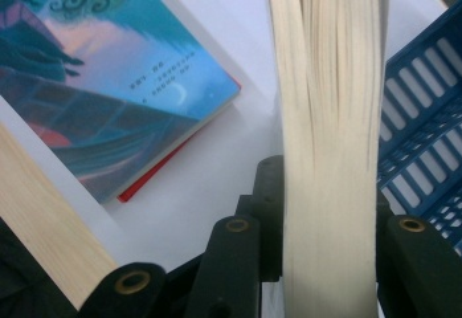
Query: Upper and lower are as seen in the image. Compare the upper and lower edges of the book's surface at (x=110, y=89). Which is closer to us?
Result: The lower edge.
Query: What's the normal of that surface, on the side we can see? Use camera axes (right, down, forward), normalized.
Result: [-0.05, -0.09, -0.99]
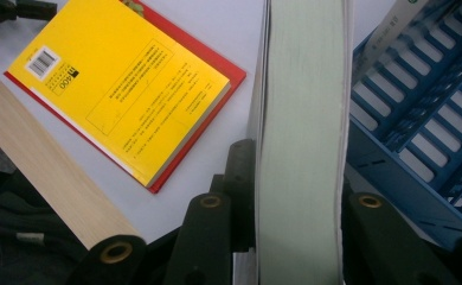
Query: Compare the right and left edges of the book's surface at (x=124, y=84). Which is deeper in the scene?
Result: The left edge.
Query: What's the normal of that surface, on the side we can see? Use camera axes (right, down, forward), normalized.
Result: [-0.12, -0.14, -0.98]
